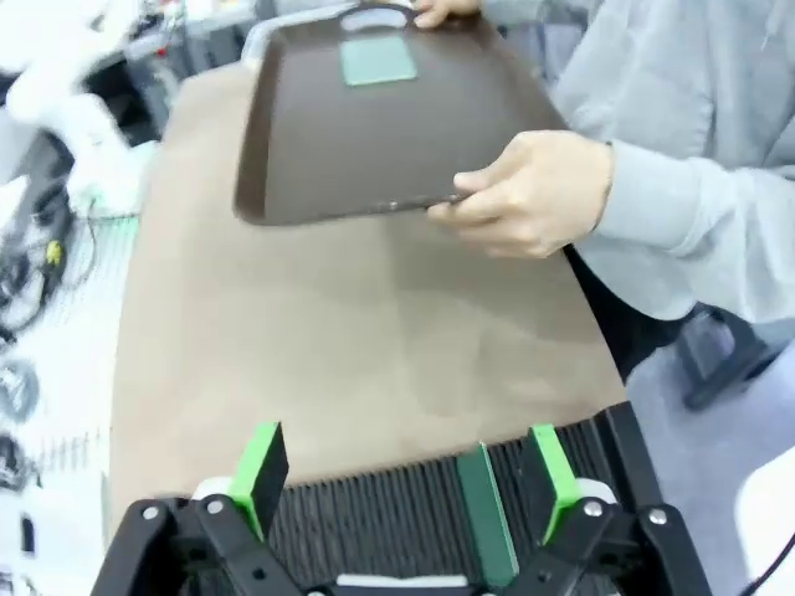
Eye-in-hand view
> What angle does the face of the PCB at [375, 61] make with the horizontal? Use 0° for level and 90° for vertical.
3 degrees.
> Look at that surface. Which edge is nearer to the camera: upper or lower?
The lower edge.
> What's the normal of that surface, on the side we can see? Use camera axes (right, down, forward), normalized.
(-0.04, -0.52, -0.85)
